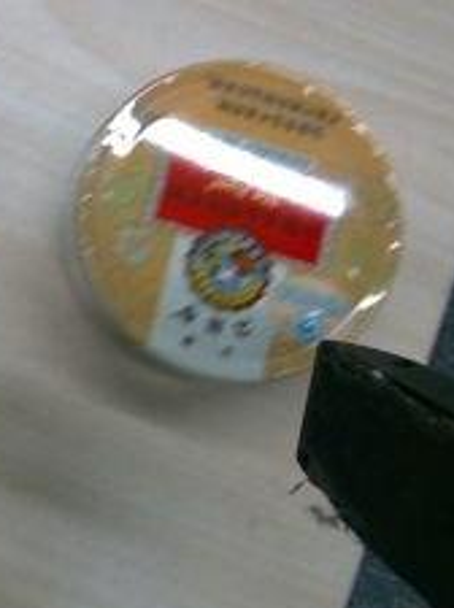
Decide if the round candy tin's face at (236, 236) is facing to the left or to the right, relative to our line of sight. Right.
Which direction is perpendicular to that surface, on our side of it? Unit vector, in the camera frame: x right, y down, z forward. (0.30, -0.05, -0.95)
